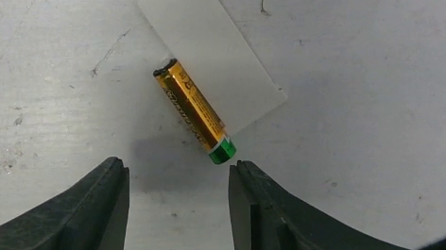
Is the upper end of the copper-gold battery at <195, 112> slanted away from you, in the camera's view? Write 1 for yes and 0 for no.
0
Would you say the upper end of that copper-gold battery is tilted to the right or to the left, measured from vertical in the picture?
left
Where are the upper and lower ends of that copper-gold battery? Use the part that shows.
<163, 65> and <228, 159>
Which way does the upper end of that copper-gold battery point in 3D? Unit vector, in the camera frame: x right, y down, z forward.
[-0.53, -0.79, -0.31]
